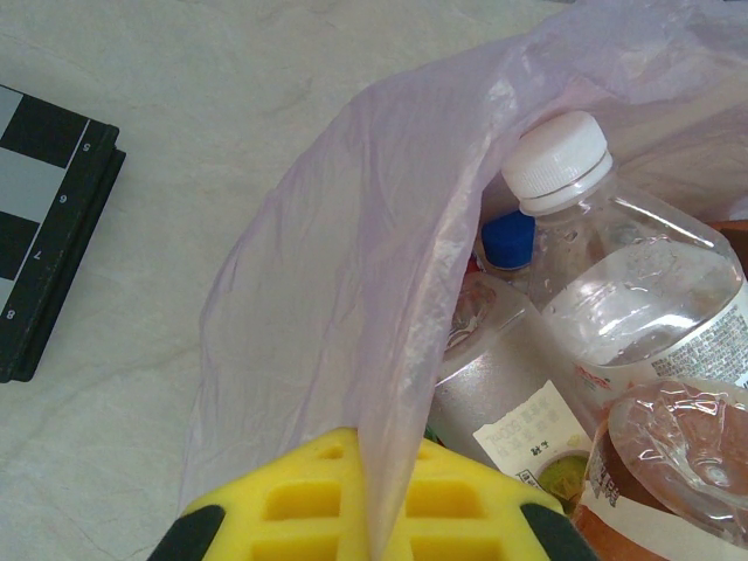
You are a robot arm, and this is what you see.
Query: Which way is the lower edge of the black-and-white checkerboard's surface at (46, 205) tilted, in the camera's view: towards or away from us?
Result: towards
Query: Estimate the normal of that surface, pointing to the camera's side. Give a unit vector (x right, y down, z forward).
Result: [0.39, -0.18, -0.90]
